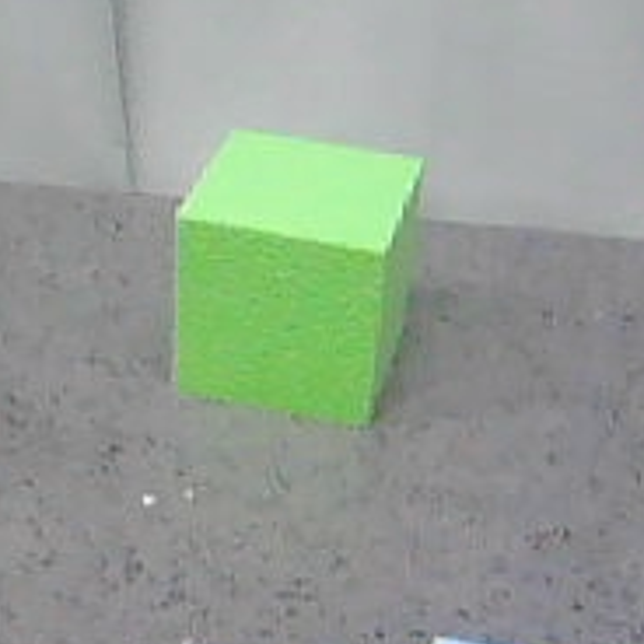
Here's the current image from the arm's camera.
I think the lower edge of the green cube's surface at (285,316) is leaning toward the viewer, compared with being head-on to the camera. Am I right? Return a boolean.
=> false
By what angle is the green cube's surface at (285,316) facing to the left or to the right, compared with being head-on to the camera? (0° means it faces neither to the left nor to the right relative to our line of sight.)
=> left by 16°
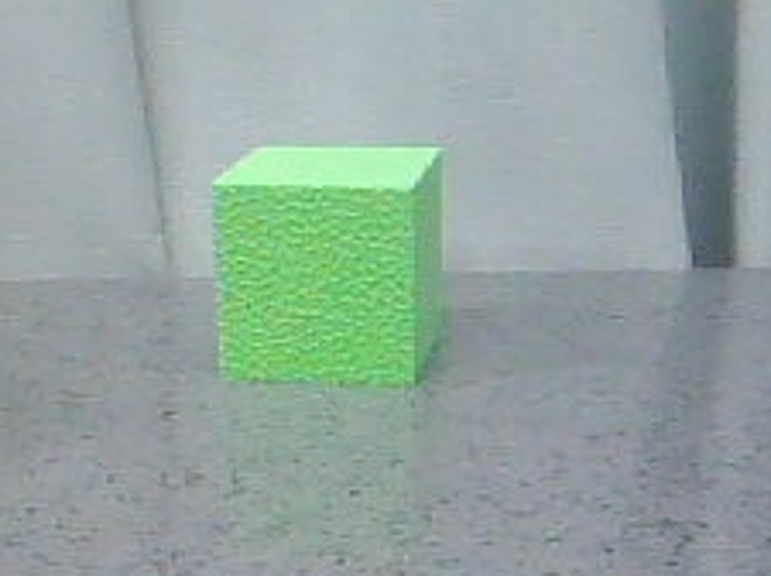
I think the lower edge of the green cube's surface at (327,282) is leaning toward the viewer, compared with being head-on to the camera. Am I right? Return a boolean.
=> false
